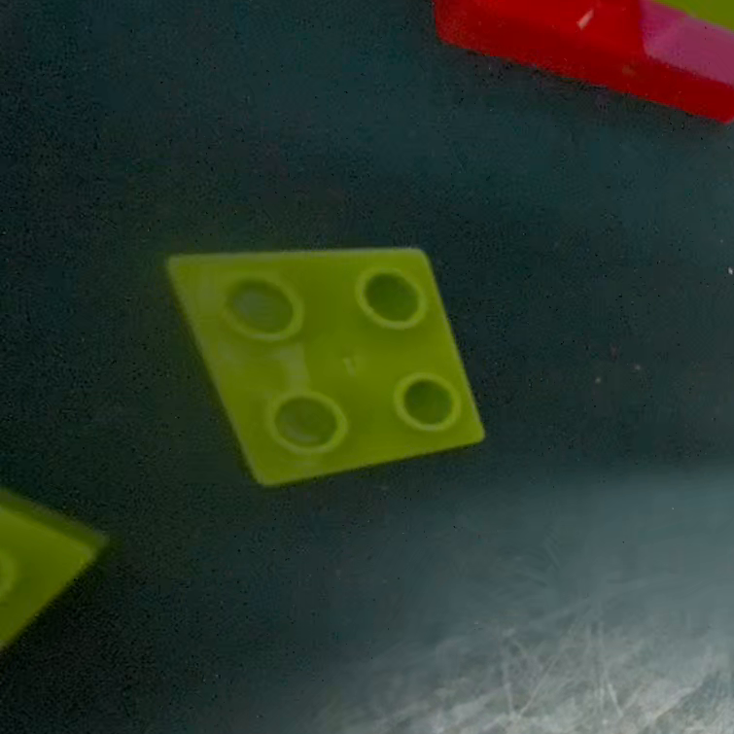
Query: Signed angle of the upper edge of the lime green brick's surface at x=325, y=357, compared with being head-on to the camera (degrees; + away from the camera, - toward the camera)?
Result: 1
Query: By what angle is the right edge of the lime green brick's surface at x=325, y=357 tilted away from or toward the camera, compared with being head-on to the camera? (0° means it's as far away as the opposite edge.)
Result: Away from the camera by 4°.
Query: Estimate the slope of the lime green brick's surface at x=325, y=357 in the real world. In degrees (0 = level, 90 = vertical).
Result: 4°.
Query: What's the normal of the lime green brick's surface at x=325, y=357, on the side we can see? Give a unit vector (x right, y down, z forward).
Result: x=0.10, y=-0.02, z=-0.99
